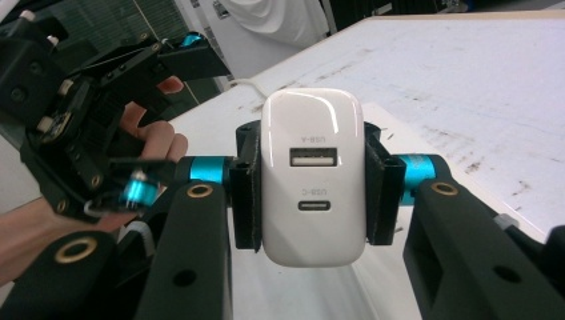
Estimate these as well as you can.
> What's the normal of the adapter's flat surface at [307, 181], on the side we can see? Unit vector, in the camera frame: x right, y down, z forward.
x=-0.06, y=-0.04, z=-1.00
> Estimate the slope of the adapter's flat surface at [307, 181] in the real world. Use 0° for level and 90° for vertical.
55°
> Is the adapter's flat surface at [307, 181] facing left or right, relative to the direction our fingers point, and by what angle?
left by 4°
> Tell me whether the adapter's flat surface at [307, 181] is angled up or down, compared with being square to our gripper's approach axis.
up
